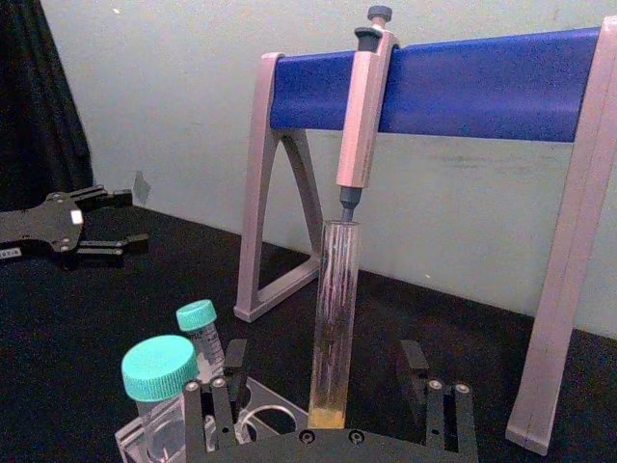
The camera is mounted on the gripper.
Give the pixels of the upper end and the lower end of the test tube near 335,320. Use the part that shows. 344,221 and 324,429
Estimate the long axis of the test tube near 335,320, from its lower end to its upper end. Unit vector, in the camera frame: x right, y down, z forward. x=0.08, y=-0.98, z=-0.17
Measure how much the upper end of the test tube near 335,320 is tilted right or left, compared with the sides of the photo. right by 6°
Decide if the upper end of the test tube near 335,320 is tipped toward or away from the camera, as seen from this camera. toward the camera
